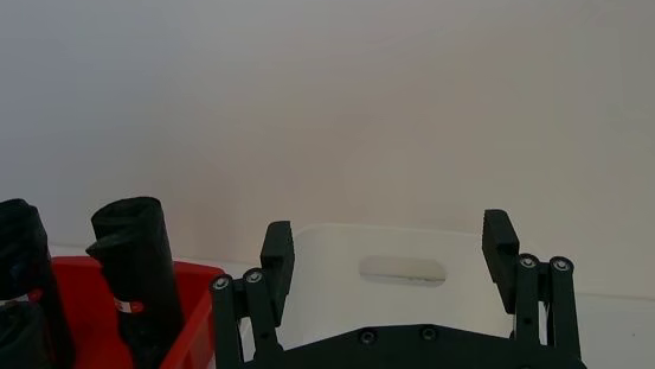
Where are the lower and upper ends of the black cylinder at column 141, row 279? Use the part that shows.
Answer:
column 159, row 366 and column 124, row 199
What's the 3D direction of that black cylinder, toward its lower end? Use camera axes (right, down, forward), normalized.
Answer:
(0.06, 0.87, 0.49)
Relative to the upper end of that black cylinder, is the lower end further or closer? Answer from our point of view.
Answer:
further
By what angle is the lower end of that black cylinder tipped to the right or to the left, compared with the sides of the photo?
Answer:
12 degrees to the right
